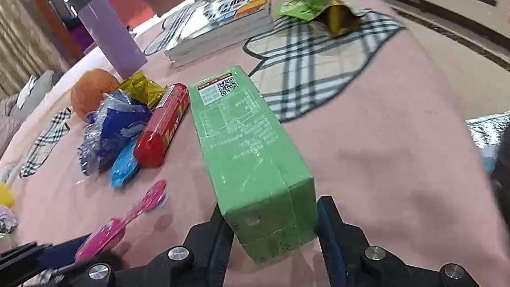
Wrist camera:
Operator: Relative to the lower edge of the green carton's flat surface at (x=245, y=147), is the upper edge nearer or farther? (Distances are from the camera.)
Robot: Farther.
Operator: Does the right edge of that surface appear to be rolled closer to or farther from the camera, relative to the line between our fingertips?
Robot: Closer.
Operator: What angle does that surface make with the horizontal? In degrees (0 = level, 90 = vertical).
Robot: 8°.
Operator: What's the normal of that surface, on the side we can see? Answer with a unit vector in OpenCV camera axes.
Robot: x=-0.30, y=-0.63, z=-0.72
